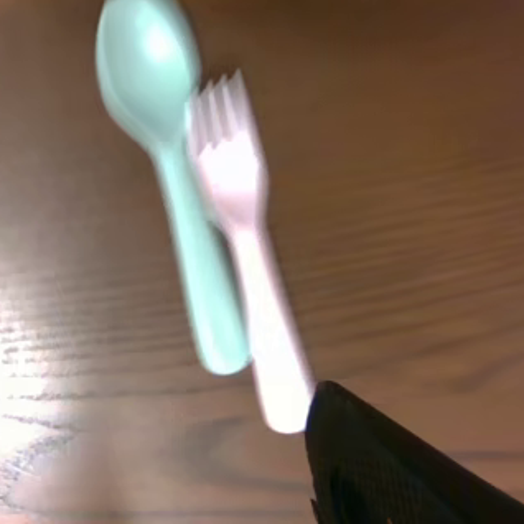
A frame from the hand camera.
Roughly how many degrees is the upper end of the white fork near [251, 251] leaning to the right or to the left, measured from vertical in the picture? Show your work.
Ends: upper [206, 82]; lower [298, 432]
Result: 15° to the left.

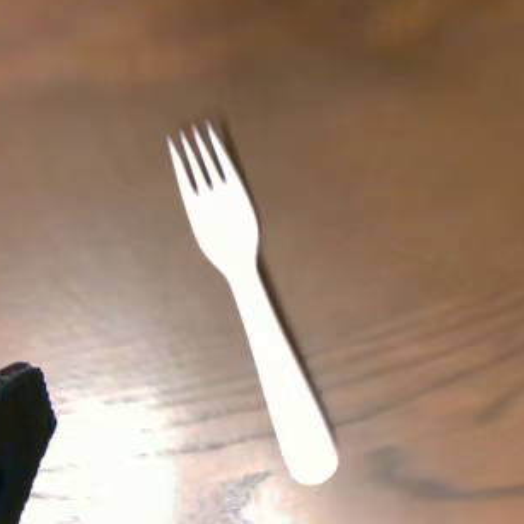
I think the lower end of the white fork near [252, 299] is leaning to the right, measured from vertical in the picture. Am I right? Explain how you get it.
Ends: lower [320, 482]; upper [188, 128]
Result: Yep.

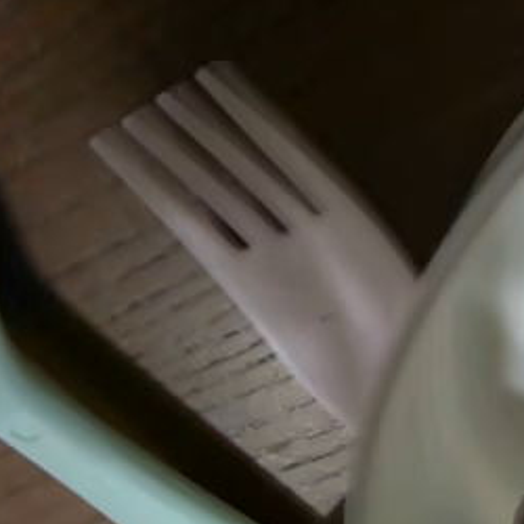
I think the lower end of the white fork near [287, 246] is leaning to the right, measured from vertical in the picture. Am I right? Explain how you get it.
Ends: lower [402, 388]; upper [159, 89]
Result: Yep.

